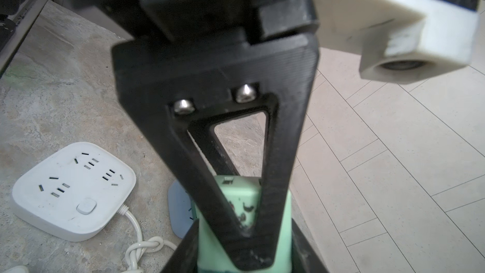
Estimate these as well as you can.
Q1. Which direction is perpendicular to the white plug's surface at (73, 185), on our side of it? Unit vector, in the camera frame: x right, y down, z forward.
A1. [0.67, -0.58, -0.46]

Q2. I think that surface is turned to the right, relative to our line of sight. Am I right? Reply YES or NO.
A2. YES

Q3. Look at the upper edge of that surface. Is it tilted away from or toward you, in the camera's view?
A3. Away

